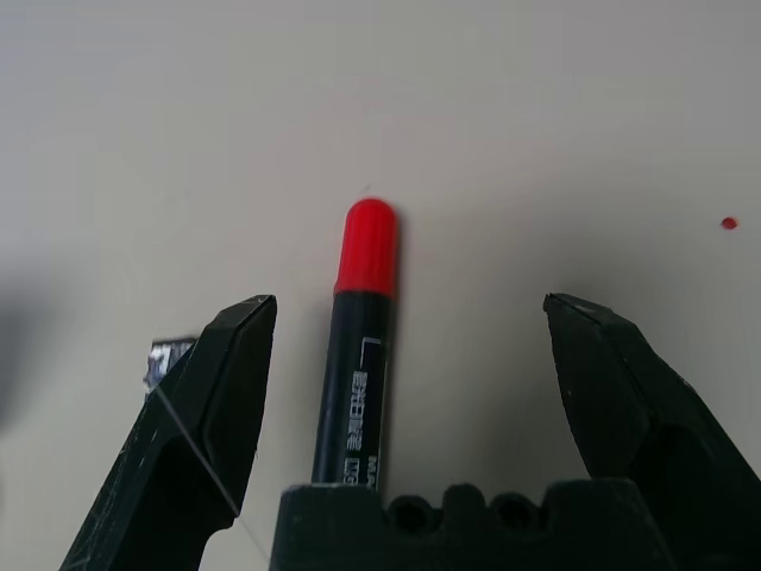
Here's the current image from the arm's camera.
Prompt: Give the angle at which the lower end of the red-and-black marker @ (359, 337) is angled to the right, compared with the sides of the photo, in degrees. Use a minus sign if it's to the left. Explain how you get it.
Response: Ends: lower (344, 485); upper (373, 198)
Result: -6

